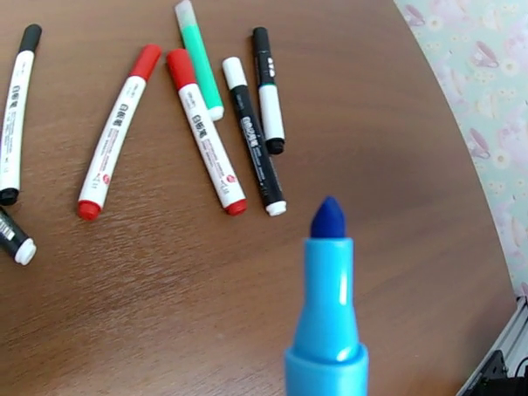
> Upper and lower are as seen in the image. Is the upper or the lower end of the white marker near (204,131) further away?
Upper.
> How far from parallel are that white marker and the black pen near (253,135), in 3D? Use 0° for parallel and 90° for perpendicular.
6°.
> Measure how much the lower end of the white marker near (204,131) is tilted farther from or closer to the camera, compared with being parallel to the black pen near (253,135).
4° farther.
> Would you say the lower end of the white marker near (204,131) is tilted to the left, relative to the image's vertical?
No.
